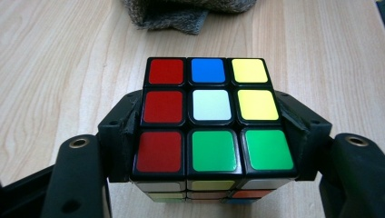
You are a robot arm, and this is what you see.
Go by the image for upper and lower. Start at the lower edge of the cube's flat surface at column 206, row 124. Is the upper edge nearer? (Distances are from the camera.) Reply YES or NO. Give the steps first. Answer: Normal (right, down, forward): [-0.01, -0.53, -0.85]
Result: NO
